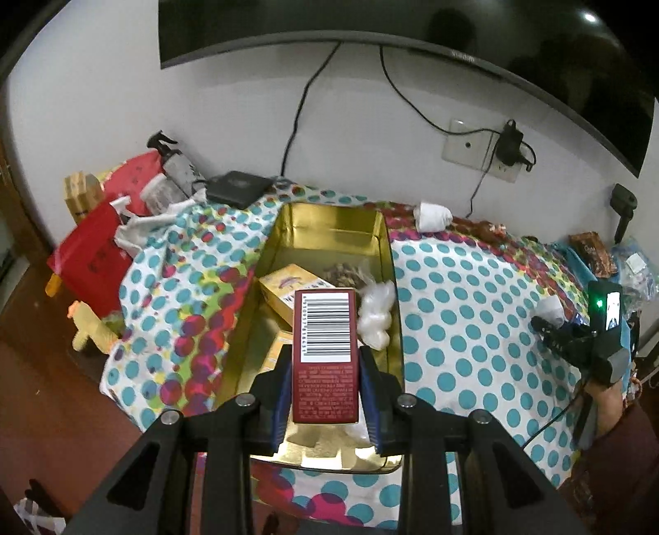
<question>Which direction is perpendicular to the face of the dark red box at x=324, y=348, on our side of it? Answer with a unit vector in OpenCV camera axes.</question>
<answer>x=0.05, y=-0.49, z=-0.87</answer>
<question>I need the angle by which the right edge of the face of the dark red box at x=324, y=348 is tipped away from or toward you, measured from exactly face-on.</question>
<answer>2 degrees away from me</answer>
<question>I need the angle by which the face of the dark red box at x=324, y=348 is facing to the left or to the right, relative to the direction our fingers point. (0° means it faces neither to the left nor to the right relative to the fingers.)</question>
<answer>2 degrees to the right</answer>
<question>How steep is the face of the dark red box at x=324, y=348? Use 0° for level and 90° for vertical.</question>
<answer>15 degrees</answer>
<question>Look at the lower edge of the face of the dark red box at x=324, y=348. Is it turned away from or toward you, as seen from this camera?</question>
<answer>Toward me</answer>
